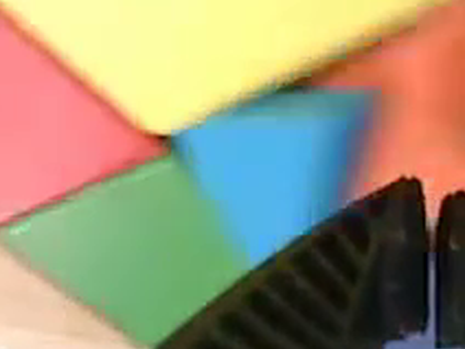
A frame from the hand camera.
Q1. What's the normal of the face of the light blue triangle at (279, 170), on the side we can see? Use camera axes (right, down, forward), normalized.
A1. x=-0.23, y=0.70, z=-0.68

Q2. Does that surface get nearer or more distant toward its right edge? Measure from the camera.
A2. nearer

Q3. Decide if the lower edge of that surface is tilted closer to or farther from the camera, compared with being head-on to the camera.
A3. farther

